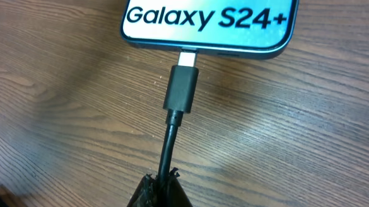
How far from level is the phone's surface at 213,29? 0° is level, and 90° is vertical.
6°.
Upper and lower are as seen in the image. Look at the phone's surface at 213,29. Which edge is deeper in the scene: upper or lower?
Upper.
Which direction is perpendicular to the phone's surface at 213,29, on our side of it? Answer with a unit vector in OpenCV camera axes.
x=-0.22, y=-0.16, z=-0.96
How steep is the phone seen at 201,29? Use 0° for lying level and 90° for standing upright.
4°.
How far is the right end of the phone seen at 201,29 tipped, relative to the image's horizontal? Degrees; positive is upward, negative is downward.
-1
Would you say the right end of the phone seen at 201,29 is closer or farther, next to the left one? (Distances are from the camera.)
Closer.
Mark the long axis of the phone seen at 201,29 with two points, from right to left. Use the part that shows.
292,31 and 120,29
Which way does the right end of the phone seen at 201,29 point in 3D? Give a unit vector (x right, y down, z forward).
x=0.96, y=0.13, z=-0.24
